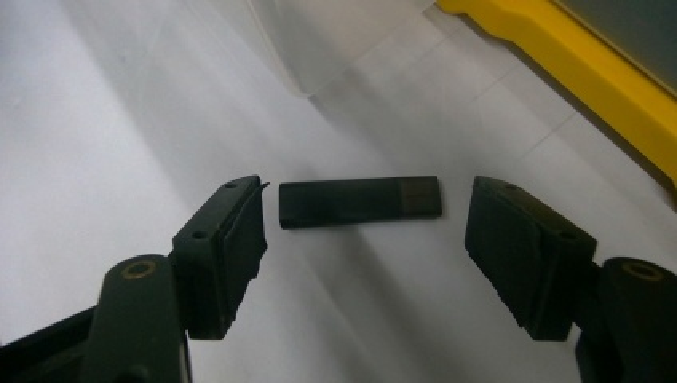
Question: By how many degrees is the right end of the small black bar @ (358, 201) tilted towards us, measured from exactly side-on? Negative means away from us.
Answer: 0

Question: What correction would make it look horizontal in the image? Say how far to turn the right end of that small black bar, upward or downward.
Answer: turn it down by 3°

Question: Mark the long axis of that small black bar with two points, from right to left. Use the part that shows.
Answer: (440, 197) and (279, 205)

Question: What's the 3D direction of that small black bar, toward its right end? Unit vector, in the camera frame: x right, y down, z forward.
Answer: (1.00, -0.05, -0.05)

